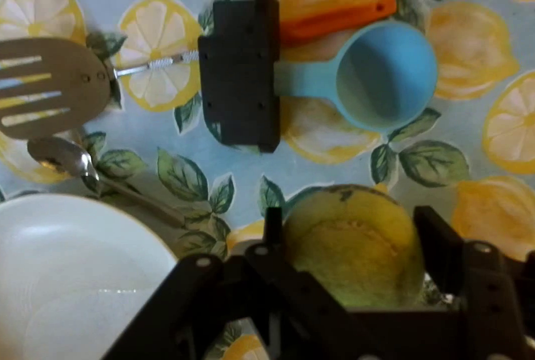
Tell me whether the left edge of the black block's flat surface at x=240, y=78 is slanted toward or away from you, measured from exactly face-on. away from me
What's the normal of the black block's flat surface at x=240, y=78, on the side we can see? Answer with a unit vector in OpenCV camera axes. (-0.19, 0.35, -0.92)
